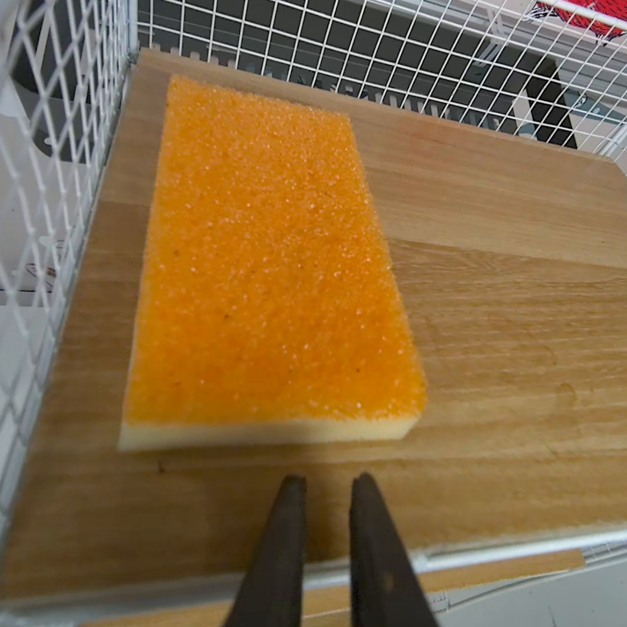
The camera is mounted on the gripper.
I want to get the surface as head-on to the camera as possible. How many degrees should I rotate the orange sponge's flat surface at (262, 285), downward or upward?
Turn it downward by 35 deg.

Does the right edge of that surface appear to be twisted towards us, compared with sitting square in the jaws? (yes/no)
No.

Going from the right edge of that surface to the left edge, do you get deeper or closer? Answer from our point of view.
Closer.

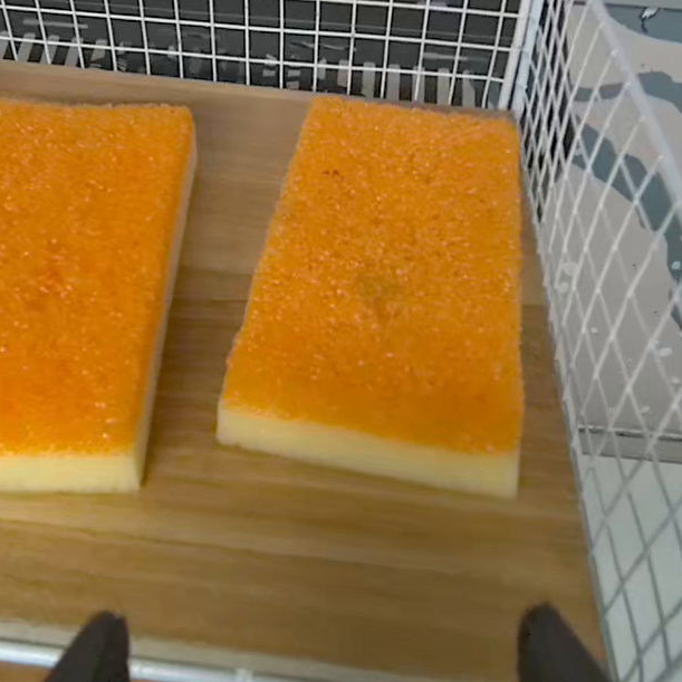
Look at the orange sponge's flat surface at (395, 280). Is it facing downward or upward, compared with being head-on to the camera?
Upward.

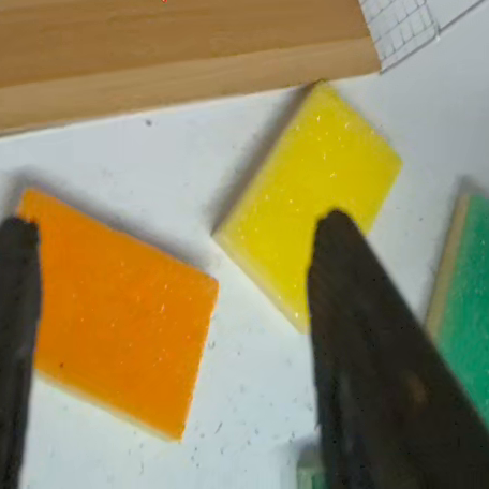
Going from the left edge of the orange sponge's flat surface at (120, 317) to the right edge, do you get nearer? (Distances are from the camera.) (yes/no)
No.

